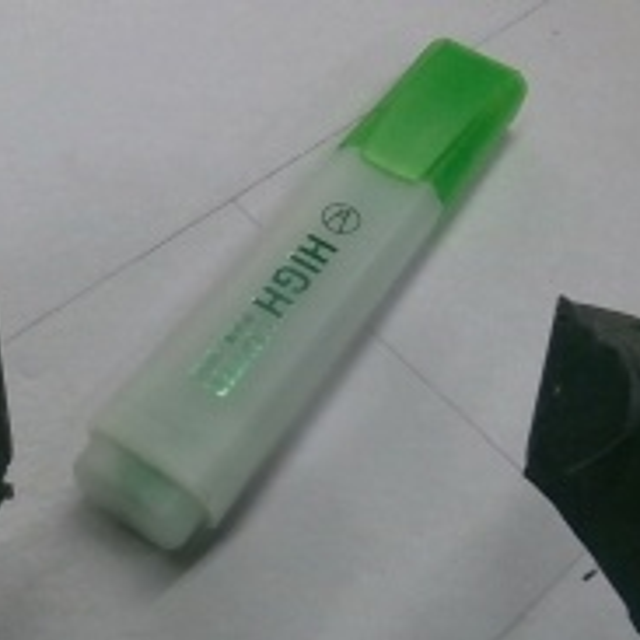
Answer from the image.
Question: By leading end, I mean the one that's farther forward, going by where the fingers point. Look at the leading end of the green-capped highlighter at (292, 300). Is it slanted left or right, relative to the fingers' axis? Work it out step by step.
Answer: Ends: upper (491, 51); lower (116, 519)
Axis, lower to upper (right, down, forward): (0.51, -0.67, 0.54)
Fingers: (-0.12, -0.18, 0.98)
Result: Right.

